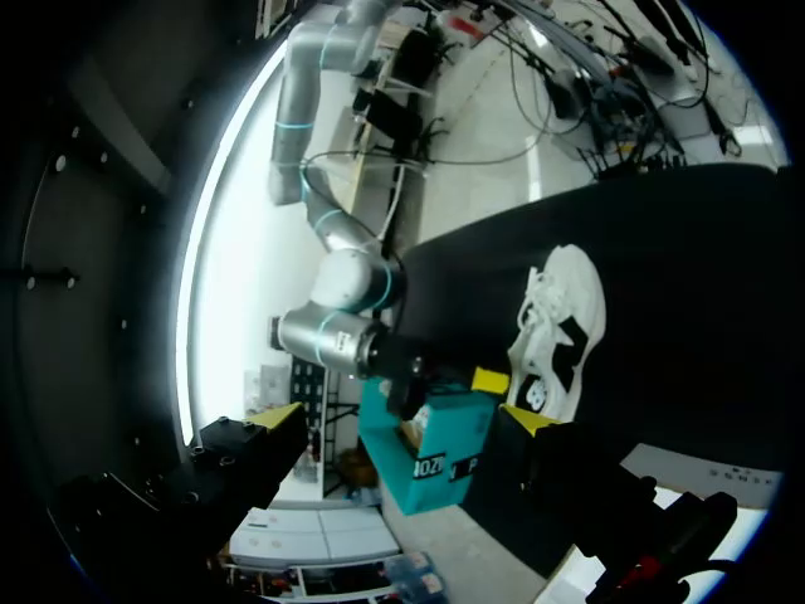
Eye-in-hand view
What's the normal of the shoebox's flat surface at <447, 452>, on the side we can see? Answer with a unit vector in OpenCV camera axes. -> [0.41, 0.07, -0.91]
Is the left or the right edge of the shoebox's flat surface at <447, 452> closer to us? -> left
